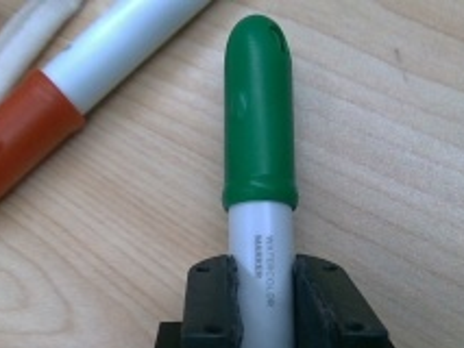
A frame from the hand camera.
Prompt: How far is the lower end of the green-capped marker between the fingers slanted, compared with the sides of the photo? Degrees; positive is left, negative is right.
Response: 0

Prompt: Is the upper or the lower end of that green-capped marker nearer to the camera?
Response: Lower.

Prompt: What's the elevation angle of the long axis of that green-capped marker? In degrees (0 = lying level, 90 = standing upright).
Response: 1 degree.

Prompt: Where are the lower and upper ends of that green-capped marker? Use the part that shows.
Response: (259, 208) and (259, 15)

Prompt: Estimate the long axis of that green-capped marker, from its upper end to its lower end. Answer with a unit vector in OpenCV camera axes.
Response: x=-0.01, y=0.93, z=-0.36

